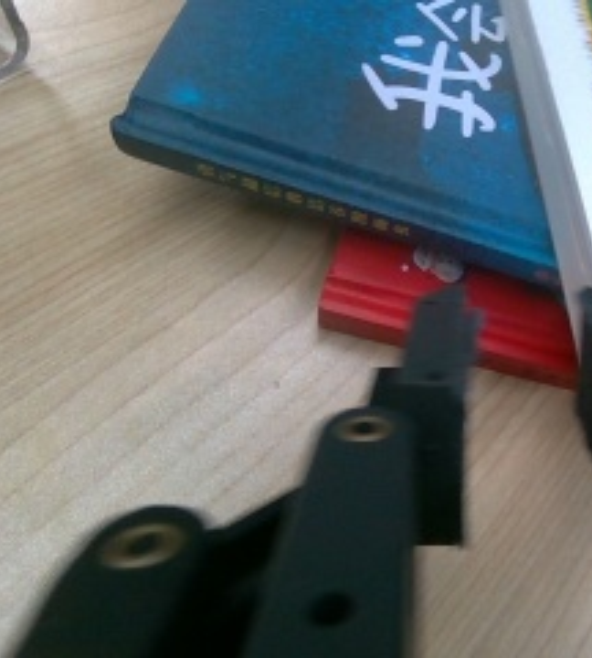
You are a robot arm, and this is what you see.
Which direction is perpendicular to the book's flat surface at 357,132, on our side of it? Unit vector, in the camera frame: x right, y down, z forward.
(-0.02, -0.37, -0.93)

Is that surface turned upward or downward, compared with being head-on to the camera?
upward

